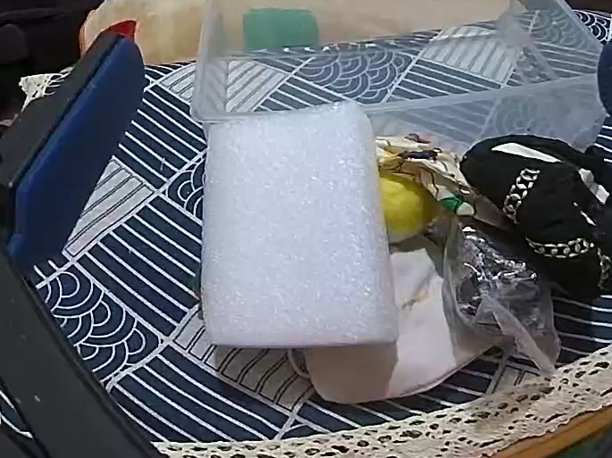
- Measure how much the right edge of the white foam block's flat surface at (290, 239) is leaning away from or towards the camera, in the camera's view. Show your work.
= Normal (right, down, forward): (-0.19, -0.30, -0.94)
Result: towards by 13°
